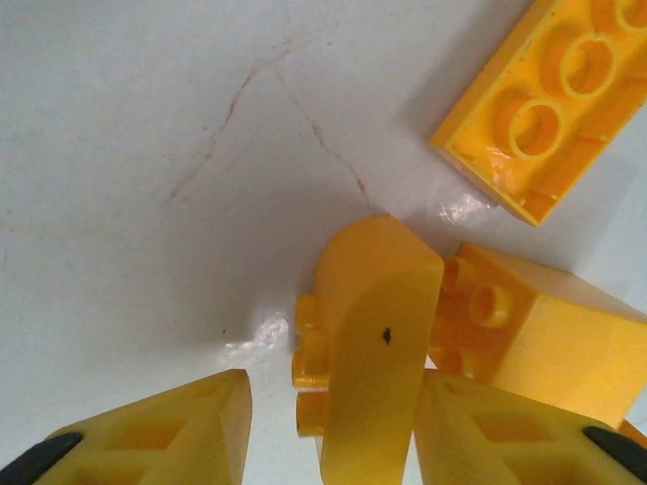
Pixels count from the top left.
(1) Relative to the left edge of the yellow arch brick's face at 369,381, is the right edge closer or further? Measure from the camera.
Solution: further
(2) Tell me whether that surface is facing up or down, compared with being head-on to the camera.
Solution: down
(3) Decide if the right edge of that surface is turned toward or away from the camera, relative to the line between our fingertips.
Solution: away
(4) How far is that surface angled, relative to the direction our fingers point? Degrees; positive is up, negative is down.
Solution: 7
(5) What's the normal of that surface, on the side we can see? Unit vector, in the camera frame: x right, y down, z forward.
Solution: [0.14, 0.32, -0.94]
